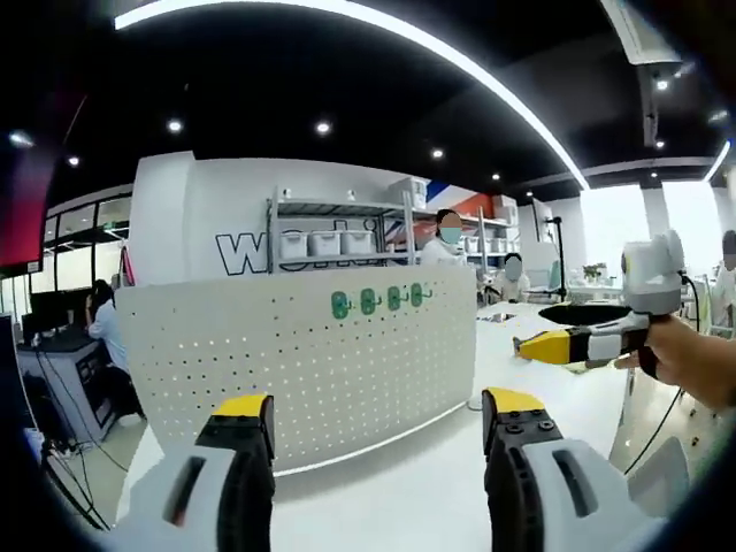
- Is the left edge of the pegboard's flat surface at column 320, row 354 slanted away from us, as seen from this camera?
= no
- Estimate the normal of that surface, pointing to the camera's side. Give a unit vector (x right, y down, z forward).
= x=0.47, y=0.01, z=-0.88
